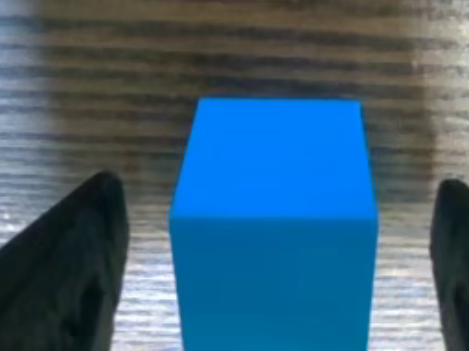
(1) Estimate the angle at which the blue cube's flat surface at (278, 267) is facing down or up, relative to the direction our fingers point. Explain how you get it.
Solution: Normal (right, down, forward): x=-0.07, y=0.59, z=-0.80
Fingers: x=0.07, y=-0.67, z=0.74
Result: Up by 6°.
